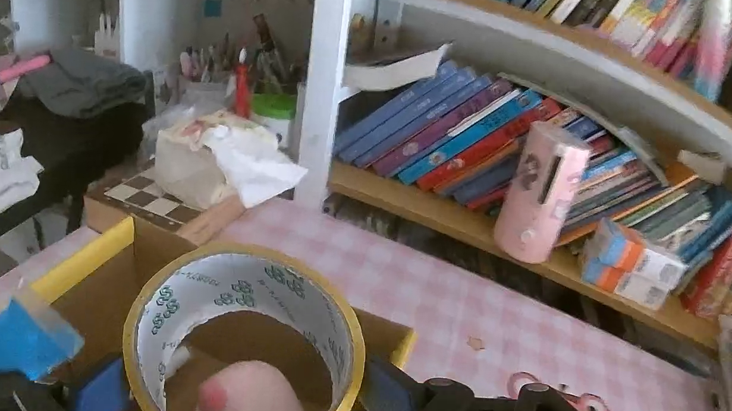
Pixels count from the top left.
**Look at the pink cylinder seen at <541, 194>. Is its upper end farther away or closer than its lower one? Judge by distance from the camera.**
closer

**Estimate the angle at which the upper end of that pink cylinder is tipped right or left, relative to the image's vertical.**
19° right

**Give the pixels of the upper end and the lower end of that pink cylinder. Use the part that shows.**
<561, 128> and <516, 259>

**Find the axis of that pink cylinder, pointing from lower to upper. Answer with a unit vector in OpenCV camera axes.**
(0.17, -0.87, -0.46)

